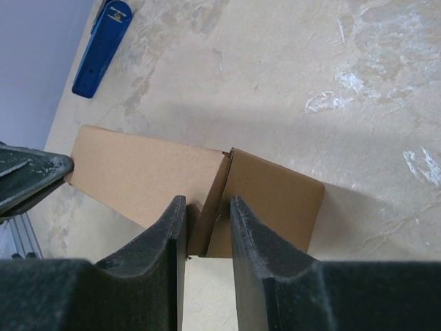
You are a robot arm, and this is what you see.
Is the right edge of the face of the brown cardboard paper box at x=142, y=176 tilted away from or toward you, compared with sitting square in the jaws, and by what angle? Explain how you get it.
Normal (right, down, forward): x=-0.65, y=-0.25, z=-0.71
Line between the fingertips: x=1.00, y=0.00, z=0.02
Result: toward by 42 degrees
